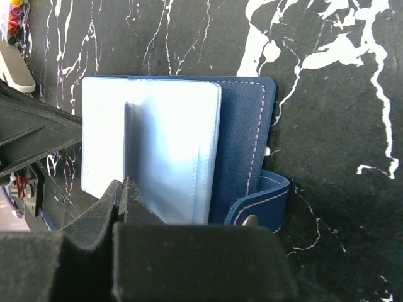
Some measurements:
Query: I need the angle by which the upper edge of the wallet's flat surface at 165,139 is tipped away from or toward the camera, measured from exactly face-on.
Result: toward by 3°
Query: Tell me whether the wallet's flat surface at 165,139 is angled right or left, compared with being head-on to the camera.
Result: left
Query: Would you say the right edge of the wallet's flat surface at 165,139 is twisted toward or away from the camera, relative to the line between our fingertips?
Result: toward
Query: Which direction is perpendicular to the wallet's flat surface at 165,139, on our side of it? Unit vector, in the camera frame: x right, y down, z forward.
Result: x=-0.66, y=0.06, z=-0.74
